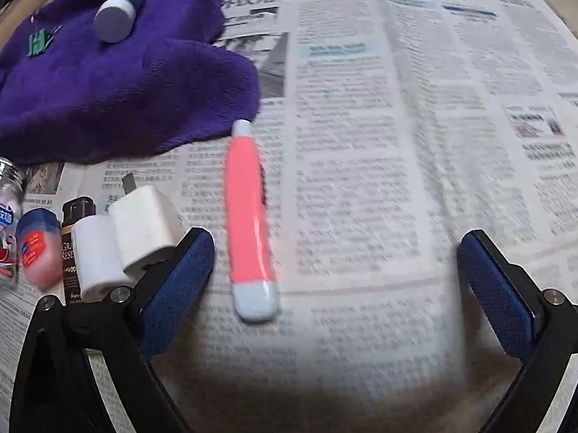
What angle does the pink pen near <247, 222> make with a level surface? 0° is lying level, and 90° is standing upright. 2 degrees.
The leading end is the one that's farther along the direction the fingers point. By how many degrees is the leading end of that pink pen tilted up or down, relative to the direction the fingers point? 45 degrees up.
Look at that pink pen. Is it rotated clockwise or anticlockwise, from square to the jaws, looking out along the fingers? Anticlockwise.
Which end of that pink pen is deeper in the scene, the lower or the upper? Upper.
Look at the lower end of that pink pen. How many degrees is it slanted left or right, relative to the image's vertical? 5 degrees right.
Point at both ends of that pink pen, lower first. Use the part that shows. <259, 323> and <241, 119>
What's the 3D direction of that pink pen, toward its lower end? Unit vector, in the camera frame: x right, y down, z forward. [0.13, 0.94, -0.32]
